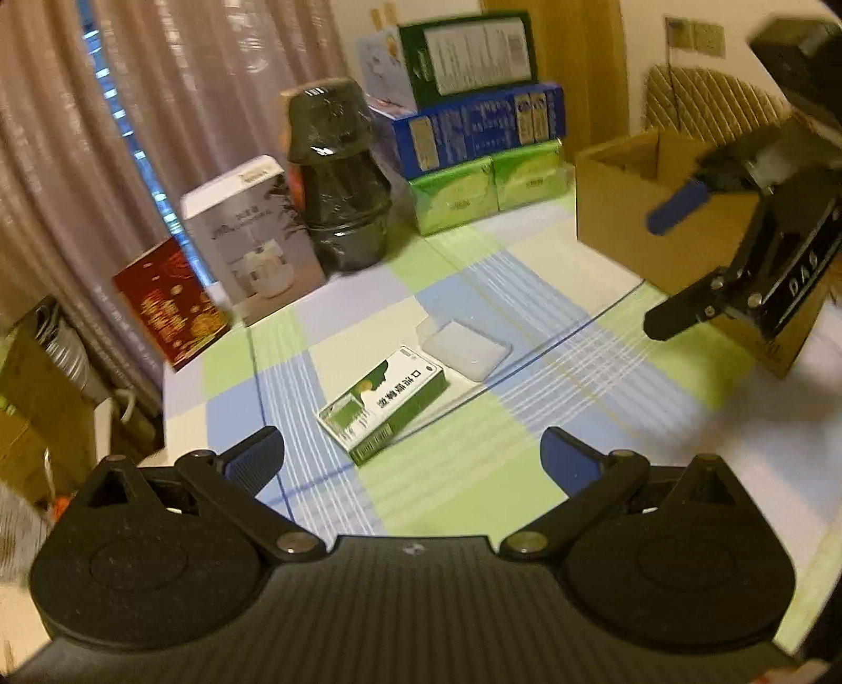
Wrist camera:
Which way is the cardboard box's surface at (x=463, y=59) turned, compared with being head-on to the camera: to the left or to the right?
Right.

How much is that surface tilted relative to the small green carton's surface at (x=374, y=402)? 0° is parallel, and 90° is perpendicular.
88°.

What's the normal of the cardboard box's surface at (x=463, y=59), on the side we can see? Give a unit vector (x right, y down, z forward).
(0.35, 0.61, -0.71)

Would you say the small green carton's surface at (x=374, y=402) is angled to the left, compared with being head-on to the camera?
Yes.

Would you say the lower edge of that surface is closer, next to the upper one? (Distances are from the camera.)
Yes.

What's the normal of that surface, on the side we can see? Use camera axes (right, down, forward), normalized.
(-0.18, -0.68, -0.71)

